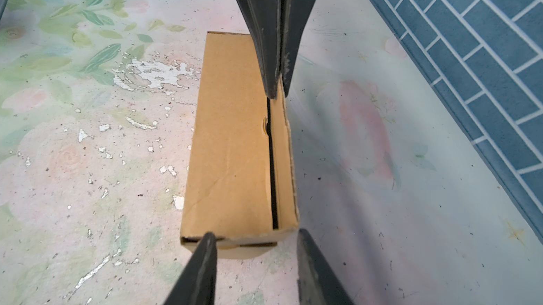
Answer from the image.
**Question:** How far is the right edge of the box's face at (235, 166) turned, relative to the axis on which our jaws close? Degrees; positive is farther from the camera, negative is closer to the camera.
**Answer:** 4

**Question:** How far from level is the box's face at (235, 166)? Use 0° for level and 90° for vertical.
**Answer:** 7 degrees

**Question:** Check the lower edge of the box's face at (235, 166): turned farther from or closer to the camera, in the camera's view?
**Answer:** Closer

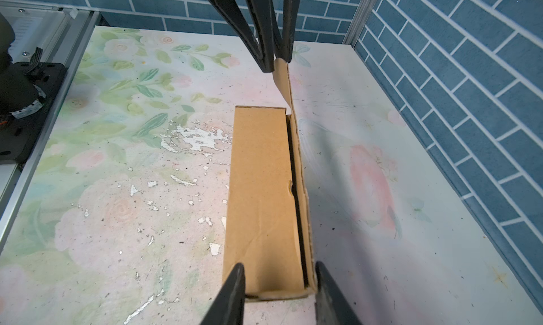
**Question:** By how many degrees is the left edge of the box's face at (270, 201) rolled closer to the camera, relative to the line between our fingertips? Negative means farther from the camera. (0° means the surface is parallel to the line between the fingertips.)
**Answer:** -2

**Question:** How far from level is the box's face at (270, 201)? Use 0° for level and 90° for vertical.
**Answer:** 13 degrees

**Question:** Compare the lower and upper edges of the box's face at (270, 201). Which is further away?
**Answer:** Upper

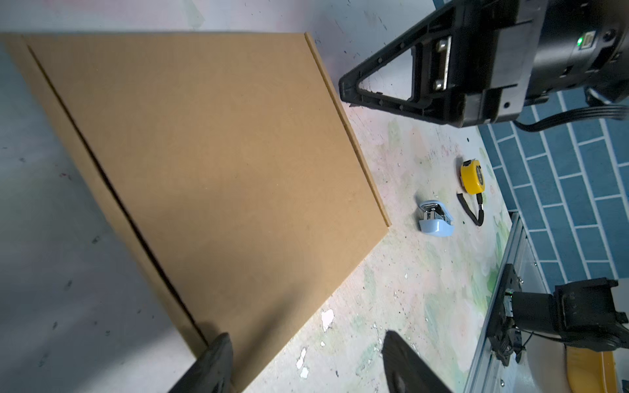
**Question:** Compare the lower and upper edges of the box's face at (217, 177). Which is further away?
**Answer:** Upper

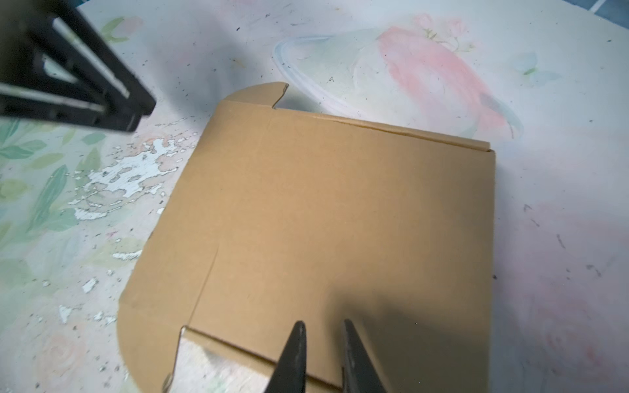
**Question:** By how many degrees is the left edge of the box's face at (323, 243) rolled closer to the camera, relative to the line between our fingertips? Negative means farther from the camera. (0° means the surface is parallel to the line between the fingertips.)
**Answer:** -6

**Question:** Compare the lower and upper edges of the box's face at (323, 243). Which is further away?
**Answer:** Upper

